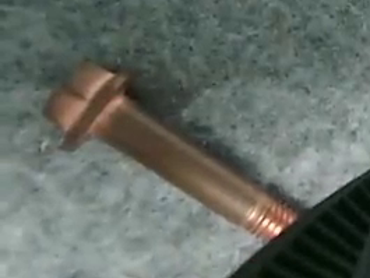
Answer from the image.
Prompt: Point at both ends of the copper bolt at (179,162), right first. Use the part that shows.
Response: (287,231) and (58,85)

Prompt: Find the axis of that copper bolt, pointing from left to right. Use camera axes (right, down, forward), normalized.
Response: (0.81, 0.58, -0.01)

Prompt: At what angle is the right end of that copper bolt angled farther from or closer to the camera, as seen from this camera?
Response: 0°

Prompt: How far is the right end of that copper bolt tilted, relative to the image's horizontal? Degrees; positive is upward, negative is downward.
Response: -32

